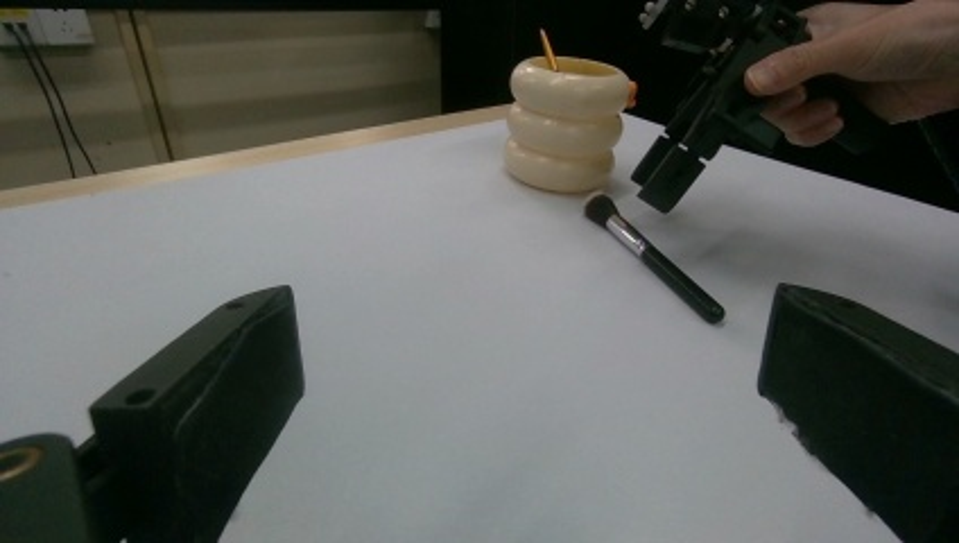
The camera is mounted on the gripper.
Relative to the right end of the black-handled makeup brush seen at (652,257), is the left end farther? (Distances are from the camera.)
yes
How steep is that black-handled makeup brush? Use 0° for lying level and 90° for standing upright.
1 degree
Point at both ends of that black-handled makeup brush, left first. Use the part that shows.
(588,198) and (721,319)
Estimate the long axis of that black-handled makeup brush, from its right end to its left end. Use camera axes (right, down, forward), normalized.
x=-0.32, y=-0.55, z=0.77
